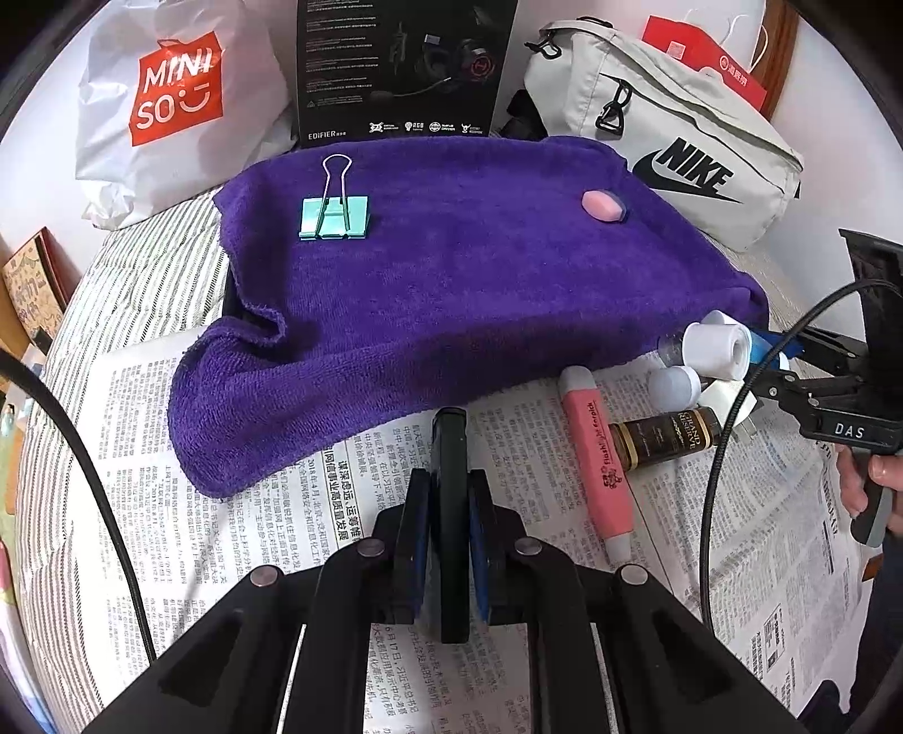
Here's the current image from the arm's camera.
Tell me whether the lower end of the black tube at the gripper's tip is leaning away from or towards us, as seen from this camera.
towards

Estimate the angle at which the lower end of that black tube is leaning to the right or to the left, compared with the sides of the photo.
2° right

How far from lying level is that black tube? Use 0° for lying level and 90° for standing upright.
8°

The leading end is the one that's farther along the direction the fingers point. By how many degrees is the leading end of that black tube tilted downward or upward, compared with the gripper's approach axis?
38° up

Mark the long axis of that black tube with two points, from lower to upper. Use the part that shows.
column 456, row 643 and column 447, row 407

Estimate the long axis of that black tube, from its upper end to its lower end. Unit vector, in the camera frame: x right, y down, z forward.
(0.04, 0.76, -0.65)

